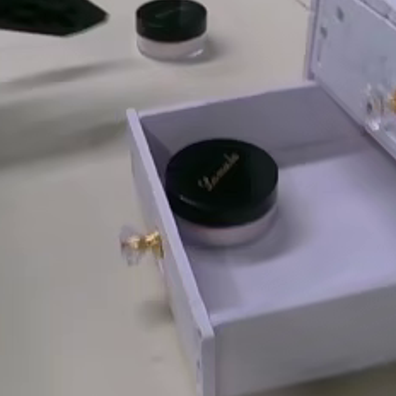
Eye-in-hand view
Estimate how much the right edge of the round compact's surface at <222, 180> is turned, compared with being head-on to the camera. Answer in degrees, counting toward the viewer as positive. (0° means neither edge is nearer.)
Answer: -3
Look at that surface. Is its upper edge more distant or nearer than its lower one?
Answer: More distant.
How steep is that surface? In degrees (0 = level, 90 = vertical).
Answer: 7 degrees.
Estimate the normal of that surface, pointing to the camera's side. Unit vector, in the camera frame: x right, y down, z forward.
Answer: x=0.01, y=-0.69, z=-0.72
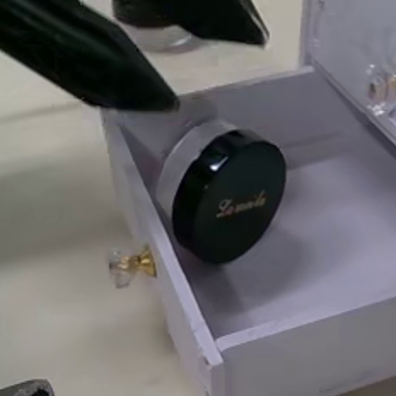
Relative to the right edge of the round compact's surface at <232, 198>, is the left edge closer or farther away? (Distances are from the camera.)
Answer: Closer.
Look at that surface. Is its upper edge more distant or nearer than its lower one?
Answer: Nearer.
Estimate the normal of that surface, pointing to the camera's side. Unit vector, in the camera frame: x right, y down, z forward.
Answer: x=0.67, y=0.44, z=-0.60
